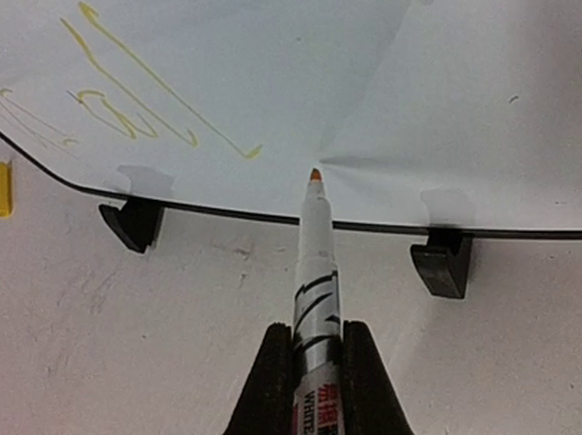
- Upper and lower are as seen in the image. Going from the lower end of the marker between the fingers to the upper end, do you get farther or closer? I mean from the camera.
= Farther
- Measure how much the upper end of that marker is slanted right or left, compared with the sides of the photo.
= 1 deg left
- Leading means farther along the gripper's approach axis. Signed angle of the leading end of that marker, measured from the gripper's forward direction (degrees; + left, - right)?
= 0
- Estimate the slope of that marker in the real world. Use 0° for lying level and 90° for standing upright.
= 36 deg
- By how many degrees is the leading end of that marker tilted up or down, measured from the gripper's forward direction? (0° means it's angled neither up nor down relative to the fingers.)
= 3 deg down
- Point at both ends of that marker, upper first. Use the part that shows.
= <316, 170> and <318, 434>
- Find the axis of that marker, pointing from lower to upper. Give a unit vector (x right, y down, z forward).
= x=0.04, y=-0.62, z=0.78
